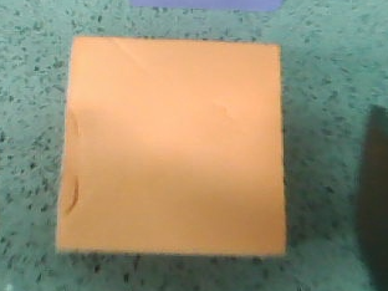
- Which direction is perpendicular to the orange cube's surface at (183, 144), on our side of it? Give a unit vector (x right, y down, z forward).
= (0.09, -0.17, -0.98)
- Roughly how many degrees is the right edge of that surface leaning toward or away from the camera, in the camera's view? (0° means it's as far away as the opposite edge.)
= Away from the camera by 4 degrees
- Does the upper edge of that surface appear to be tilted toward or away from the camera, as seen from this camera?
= Away from the camera
